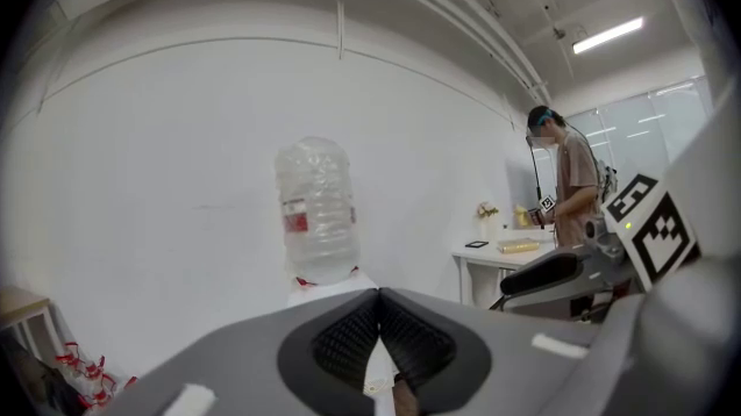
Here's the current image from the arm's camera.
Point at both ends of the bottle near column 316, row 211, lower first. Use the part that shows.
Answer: column 330, row 284 and column 307, row 137
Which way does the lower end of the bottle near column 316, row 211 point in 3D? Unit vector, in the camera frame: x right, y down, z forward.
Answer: x=0.15, y=0.99, z=0.05
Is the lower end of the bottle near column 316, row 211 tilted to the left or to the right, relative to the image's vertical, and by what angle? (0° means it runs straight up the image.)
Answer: To the right by 9°.
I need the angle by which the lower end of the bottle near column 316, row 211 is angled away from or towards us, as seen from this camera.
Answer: Away from us by 1°.
